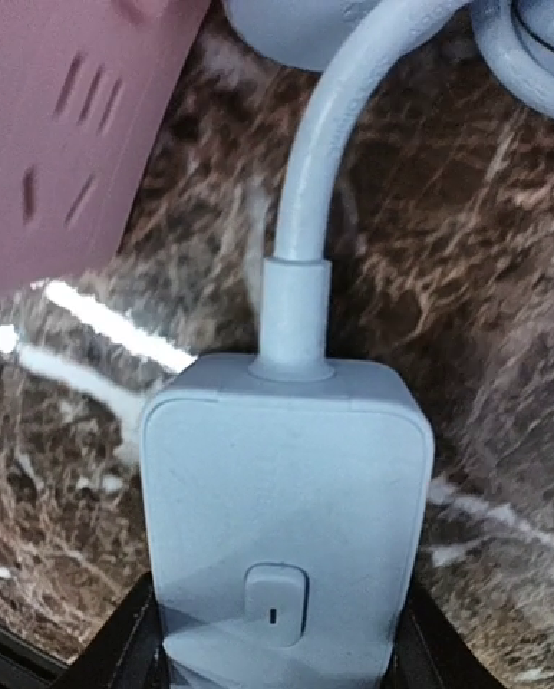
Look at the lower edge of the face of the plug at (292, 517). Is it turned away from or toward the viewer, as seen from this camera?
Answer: Away
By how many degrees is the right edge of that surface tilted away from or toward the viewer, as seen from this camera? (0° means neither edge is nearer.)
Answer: 4° toward
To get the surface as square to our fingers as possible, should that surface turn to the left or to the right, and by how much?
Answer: Turn it 5° right
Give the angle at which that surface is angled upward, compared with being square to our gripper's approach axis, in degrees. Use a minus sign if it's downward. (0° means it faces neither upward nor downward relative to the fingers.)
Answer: 14
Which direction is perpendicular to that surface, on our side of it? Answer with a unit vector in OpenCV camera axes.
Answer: (-0.09, 0.19, -0.98)
